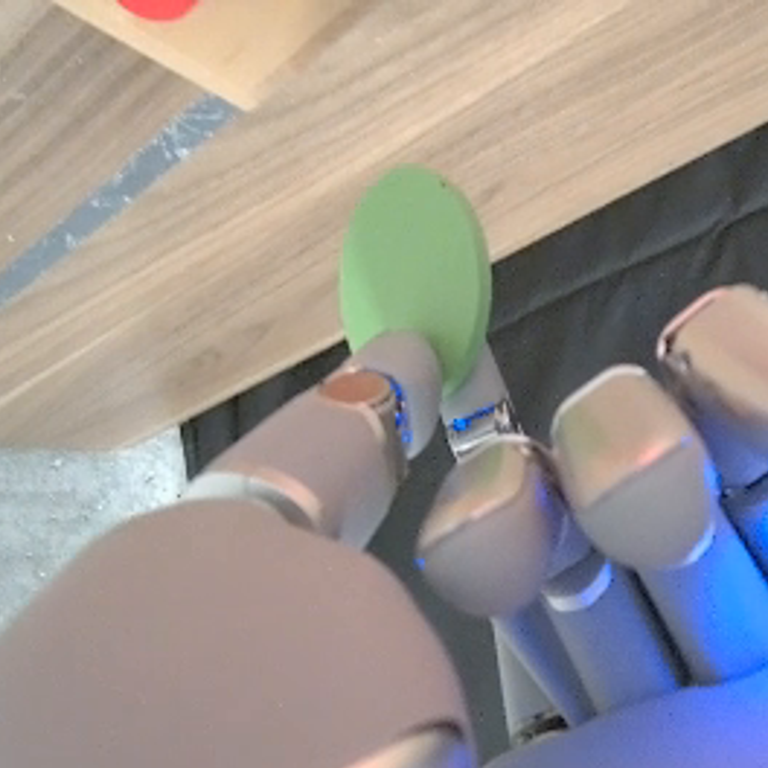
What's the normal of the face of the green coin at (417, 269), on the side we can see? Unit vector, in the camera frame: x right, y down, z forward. [-0.61, -0.11, -0.78]
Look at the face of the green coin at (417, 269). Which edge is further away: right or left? left
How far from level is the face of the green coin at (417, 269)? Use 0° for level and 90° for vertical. 89°
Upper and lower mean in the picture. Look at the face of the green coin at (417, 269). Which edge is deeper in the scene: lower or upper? upper
